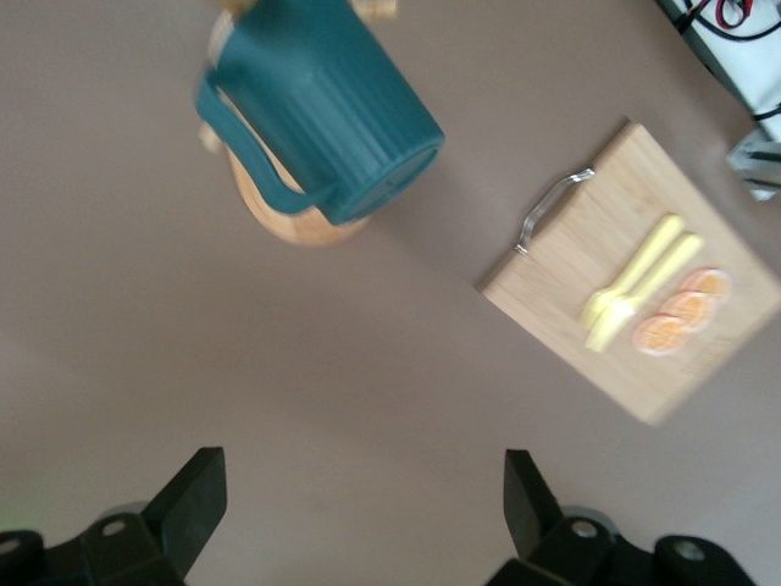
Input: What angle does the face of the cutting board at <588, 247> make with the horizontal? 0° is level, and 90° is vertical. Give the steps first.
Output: Normal (right, down, forward): (0.14, 0.37, -0.92)
Up: (0.14, 0.37, -0.92)
Result: 0°
